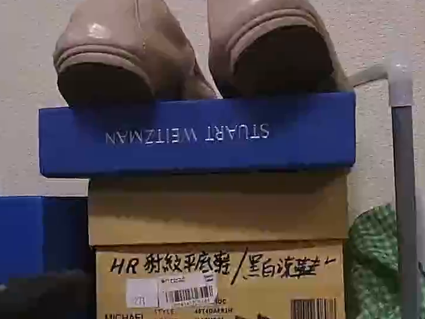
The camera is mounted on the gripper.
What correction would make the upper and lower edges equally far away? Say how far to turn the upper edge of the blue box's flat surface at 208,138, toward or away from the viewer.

Turn it 4° away from the viewer

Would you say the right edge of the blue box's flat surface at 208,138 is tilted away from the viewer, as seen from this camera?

Nope

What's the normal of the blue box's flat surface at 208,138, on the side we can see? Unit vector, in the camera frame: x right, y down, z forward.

x=-0.20, y=0.10, z=-0.97

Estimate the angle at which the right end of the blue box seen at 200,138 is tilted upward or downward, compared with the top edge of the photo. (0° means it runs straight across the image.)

3° up

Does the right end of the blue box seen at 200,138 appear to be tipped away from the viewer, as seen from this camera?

Nope

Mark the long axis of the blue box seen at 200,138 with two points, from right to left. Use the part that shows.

356,129 and 38,148

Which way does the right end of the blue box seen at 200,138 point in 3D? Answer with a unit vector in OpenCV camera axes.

x=0.98, y=-0.05, z=-0.21

